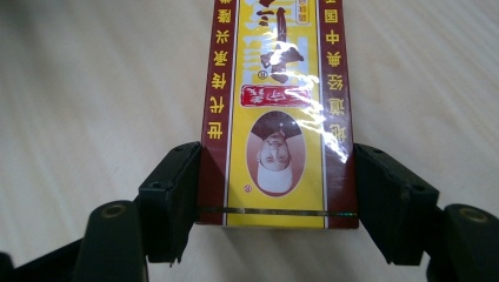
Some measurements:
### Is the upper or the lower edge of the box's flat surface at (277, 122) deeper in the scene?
upper

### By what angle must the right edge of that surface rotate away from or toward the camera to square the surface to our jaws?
turn it 4° away from the camera

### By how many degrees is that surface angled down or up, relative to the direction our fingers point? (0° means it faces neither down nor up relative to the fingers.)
33° up

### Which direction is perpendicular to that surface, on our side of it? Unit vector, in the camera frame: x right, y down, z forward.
x=-0.05, y=-0.26, z=-0.96

